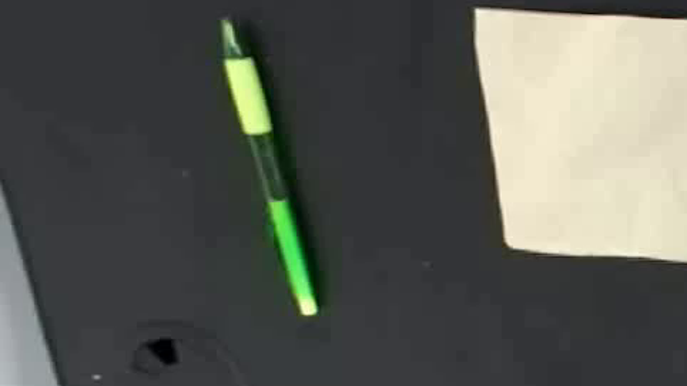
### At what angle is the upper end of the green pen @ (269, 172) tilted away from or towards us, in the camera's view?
16 degrees towards

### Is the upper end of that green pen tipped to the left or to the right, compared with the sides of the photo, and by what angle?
16 degrees left

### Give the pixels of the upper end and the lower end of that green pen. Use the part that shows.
(226, 18) and (309, 316)

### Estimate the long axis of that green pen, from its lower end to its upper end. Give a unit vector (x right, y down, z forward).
[-0.18, -0.94, -0.29]

